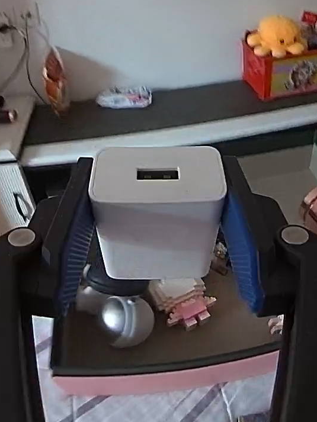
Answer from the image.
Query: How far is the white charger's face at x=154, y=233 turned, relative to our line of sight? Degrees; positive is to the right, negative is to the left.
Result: 0
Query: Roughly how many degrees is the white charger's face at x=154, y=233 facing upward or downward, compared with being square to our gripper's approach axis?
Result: down by 12 degrees
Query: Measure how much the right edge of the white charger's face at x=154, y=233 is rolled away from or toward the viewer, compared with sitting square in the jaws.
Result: 0 degrees
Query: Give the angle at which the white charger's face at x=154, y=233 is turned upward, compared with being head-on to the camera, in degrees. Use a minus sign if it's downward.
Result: -53
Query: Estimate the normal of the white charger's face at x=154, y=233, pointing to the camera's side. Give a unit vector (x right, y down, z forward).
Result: x=0.01, y=0.76, z=-0.65
